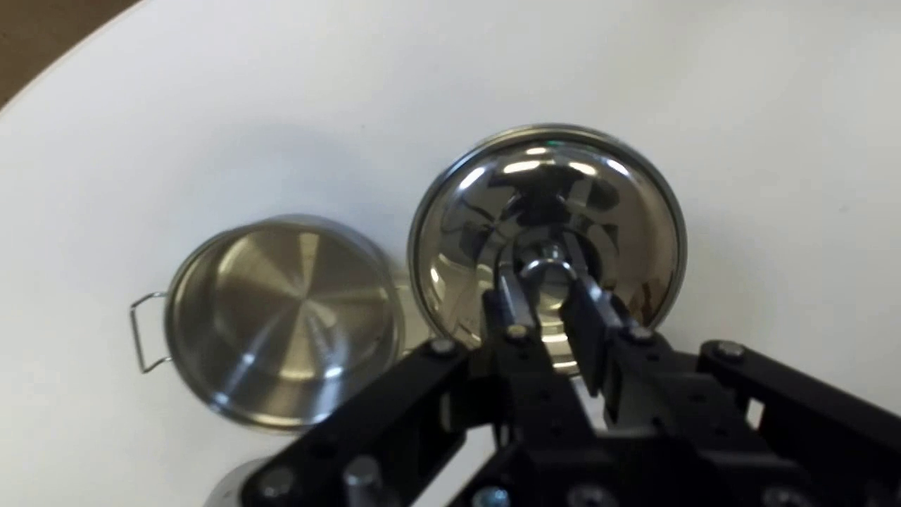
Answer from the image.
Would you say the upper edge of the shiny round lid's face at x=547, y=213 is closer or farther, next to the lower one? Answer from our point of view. Closer.
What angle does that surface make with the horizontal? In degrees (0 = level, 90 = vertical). 5 deg.
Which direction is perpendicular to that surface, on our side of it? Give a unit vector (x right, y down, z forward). x=-0.06, y=0.29, z=-0.96
